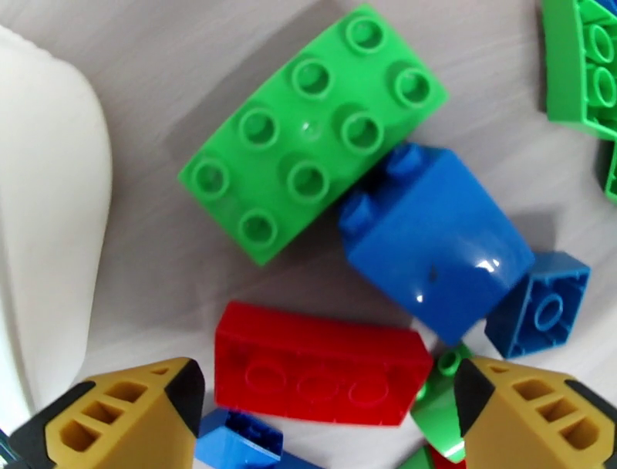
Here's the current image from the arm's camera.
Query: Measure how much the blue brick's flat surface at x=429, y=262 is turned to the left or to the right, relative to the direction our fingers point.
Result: to the right by 1 deg
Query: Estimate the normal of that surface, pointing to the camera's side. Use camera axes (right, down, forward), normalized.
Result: x=-0.01, y=0.29, z=-0.96
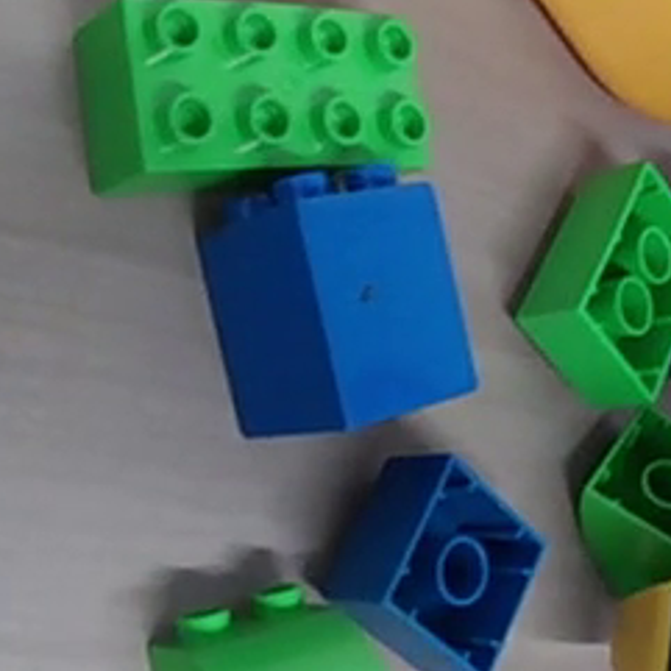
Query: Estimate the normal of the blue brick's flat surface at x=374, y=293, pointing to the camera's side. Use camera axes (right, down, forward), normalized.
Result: x=0.65, y=-0.15, z=-0.75
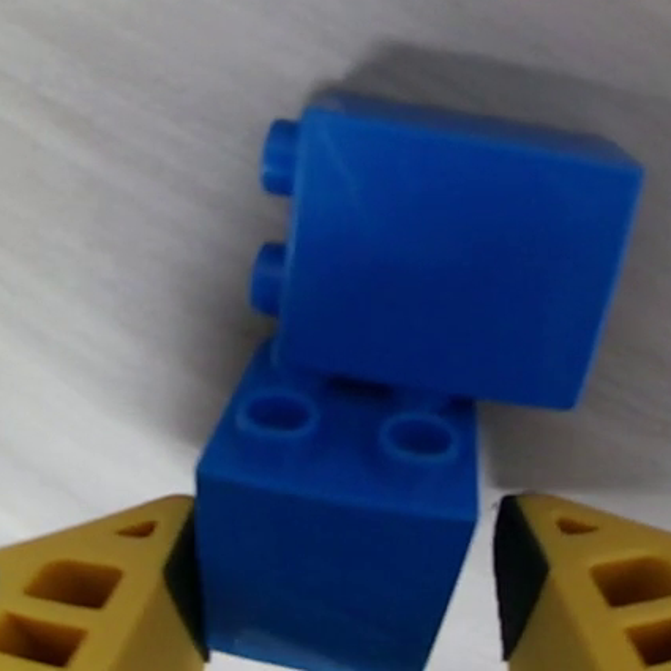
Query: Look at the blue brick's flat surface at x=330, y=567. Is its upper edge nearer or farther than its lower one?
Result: nearer
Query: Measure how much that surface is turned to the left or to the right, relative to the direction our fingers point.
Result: to the left by 7 deg
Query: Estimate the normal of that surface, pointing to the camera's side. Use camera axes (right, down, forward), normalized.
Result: x=-0.16, y=0.43, z=-0.89
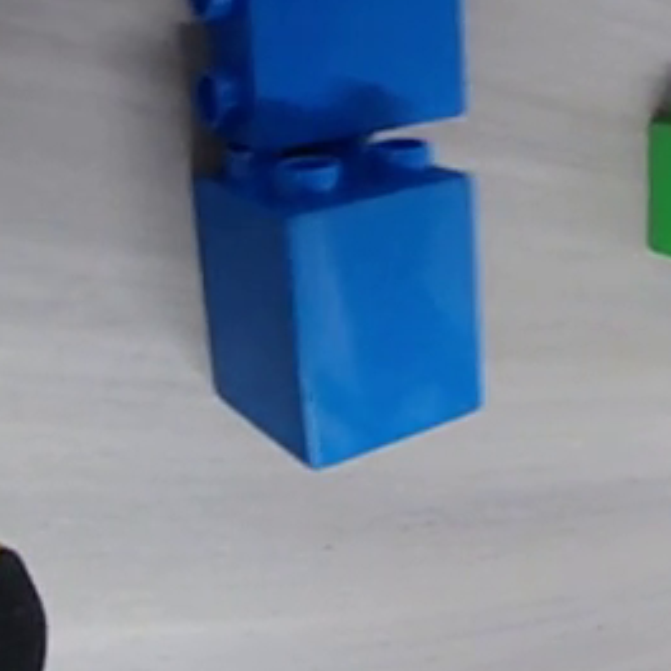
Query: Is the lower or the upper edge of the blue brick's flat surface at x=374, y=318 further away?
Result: the lower edge
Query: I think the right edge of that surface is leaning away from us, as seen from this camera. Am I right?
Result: yes
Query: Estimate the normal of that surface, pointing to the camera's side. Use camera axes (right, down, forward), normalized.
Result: x=0.51, y=0.29, z=-0.81
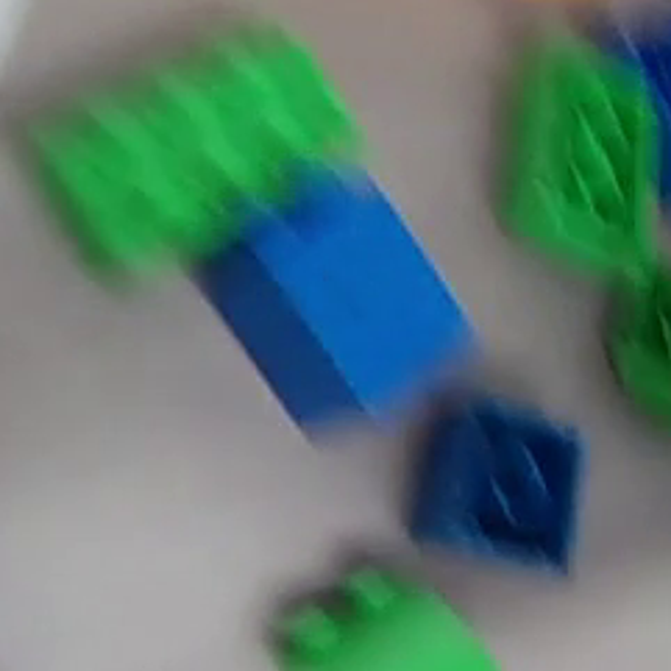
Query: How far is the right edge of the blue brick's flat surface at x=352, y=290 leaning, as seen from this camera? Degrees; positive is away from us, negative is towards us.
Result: 29
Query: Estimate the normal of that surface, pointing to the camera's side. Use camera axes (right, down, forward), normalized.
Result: x=0.46, y=-0.21, z=-0.86
